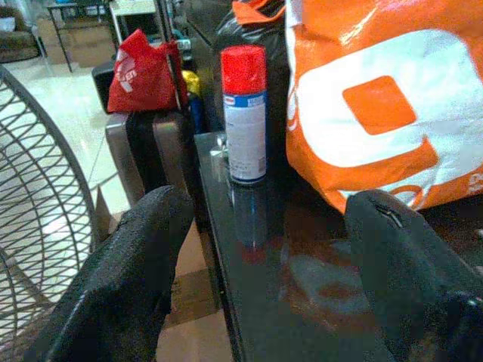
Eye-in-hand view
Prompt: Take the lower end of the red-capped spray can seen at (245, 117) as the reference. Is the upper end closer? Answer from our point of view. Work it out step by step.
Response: Ends: upper (243, 44); lower (247, 184)
Axis, lower to upper (right, down, forward): (-0.03, -0.82, -0.57)
Result: yes

